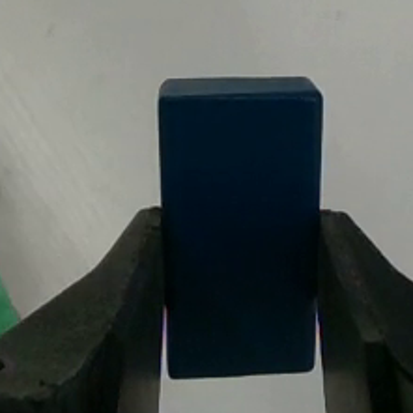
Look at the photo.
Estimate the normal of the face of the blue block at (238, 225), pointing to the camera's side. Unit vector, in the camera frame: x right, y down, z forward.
(0.04, 0.37, -0.93)
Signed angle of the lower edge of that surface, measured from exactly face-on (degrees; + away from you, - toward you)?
23
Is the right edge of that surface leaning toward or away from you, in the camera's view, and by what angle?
Away by 5°
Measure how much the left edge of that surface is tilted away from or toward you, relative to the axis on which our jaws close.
Toward by 6°
